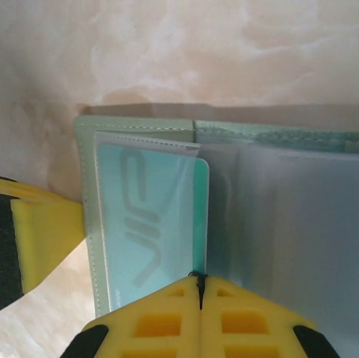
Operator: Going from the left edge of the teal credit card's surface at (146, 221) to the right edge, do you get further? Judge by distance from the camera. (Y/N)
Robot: N
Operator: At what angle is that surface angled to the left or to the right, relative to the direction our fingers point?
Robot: To the left by 31°
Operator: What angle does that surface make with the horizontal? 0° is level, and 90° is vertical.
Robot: 3°
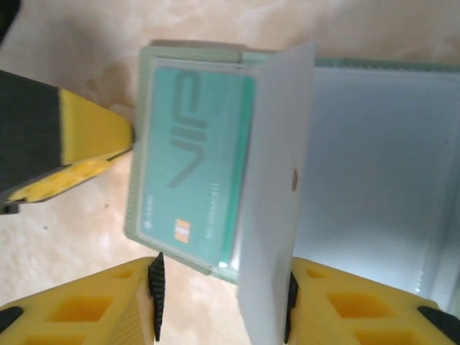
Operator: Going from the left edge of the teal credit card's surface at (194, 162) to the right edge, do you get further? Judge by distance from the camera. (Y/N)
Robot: N
